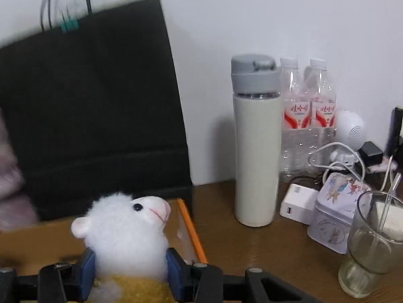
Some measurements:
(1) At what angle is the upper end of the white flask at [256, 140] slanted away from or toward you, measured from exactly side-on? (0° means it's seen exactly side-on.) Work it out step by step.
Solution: Ends: upper [251, 54]; lower [252, 227]
Axis, lower to upper (right, down, forward): x=-0.08, y=-0.91, z=-0.41
Result: 25° toward.
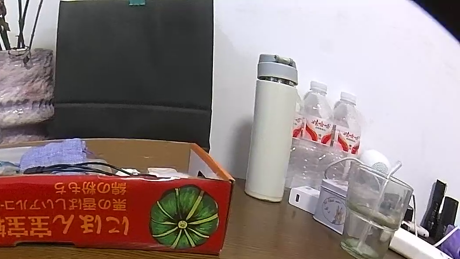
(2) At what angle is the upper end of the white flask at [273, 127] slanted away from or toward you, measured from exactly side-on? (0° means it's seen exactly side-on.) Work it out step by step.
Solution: Ends: upper [279, 55]; lower [261, 200]
Axis, lower to upper (right, down, forward): x=0.14, y=-0.99, z=-0.05
Result: 1° toward.
